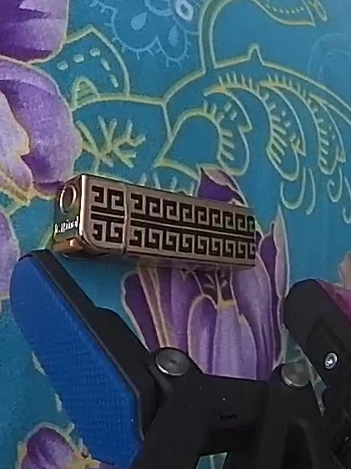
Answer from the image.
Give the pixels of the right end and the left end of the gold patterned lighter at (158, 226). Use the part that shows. (259, 239) and (55, 210)
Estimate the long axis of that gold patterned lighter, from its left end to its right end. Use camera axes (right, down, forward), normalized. x=0.73, y=0.11, z=0.68
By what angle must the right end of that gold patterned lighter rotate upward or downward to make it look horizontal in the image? turn it upward by 8°
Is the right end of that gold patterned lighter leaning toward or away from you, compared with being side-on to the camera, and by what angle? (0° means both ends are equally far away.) away from me by 43°
